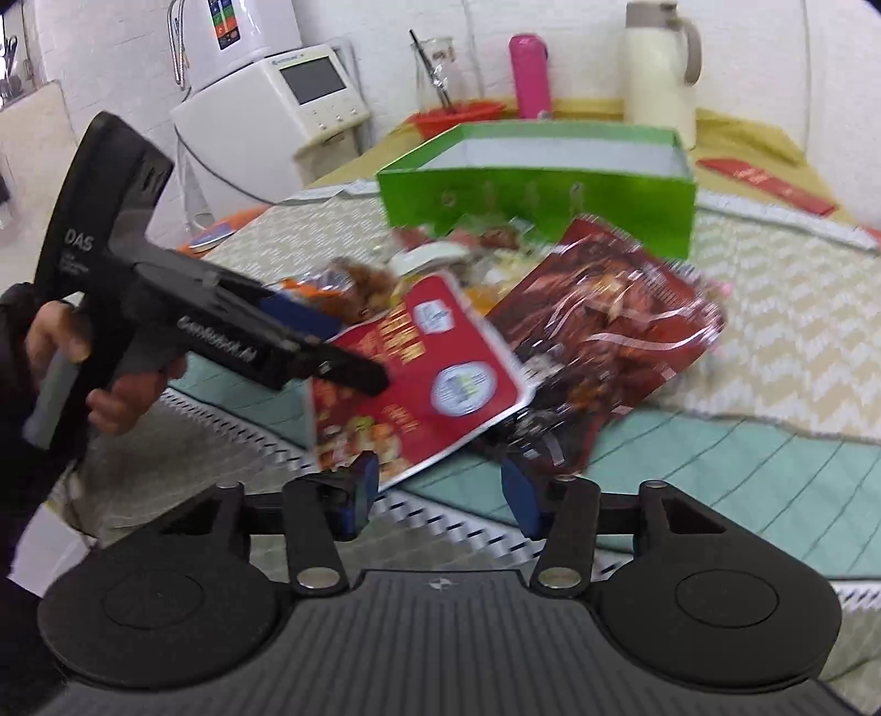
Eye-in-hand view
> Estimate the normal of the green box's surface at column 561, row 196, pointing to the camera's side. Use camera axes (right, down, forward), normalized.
x=-0.41, y=0.68, z=-0.60
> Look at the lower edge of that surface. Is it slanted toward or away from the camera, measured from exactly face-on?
away from the camera
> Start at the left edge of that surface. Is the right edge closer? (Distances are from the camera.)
yep
